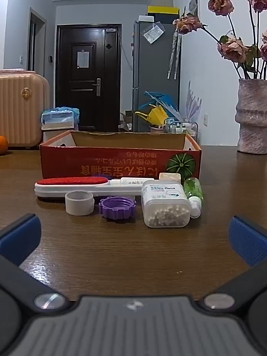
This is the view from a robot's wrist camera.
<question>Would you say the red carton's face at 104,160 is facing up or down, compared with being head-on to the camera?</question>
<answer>down</answer>
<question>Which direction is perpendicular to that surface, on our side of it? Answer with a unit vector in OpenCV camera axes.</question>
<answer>x=-0.04, y=0.34, z=-0.94</answer>
